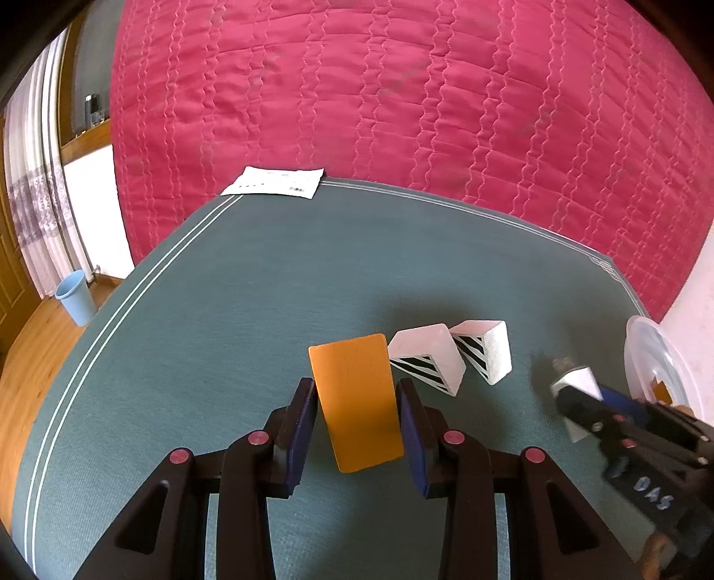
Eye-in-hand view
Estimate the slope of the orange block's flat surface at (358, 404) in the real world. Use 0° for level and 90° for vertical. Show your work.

Normal (right, down, forward): [0.20, -0.02, -0.98]
Up: [0.11, -0.75, -0.66]
Result: 47 degrees.

